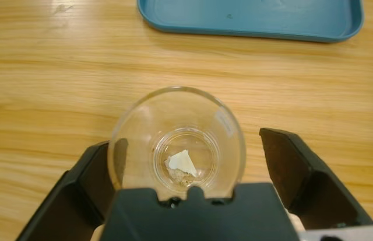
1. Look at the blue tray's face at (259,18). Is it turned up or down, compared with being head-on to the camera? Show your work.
Normal (right, down, forward): x=-0.06, y=-0.30, z=-0.95
Result: Up
